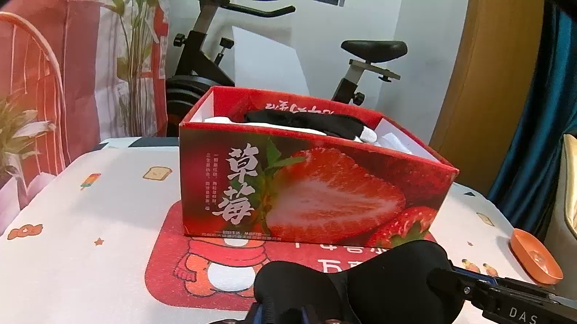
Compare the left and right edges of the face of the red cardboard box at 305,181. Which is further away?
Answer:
the right edge
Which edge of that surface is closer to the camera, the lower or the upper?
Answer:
the upper edge
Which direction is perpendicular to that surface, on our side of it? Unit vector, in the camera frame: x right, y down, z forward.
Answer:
[0.11, 0.41, -0.90]
